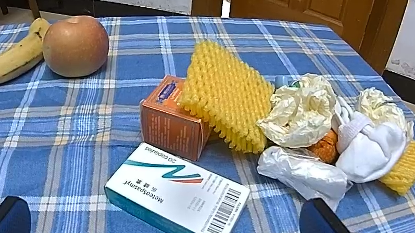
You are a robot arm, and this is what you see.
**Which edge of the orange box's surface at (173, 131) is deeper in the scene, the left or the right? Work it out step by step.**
Normal (right, down, forward): [-0.32, 0.59, -0.74]
Result: The left edge

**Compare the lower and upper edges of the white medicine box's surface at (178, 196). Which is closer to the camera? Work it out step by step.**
Normal (right, down, forward): [0.10, -0.74, -0.67]
Result: The lower edge

